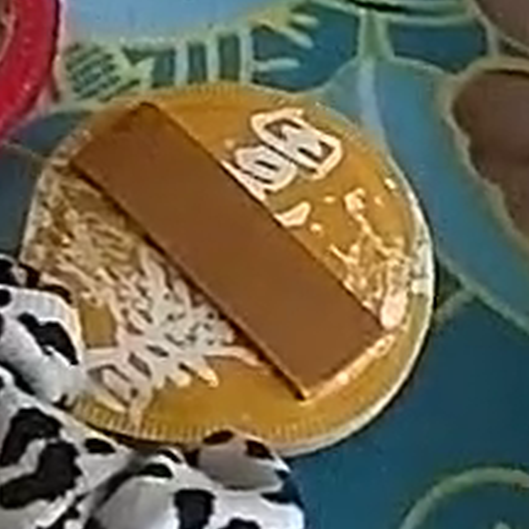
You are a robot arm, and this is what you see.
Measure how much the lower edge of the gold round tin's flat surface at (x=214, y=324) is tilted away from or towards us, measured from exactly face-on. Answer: 22° towards us.
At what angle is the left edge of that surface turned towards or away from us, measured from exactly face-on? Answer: 4° away from us.
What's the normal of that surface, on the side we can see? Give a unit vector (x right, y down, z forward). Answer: x=-0.04, y=-0.42, z=-0.91
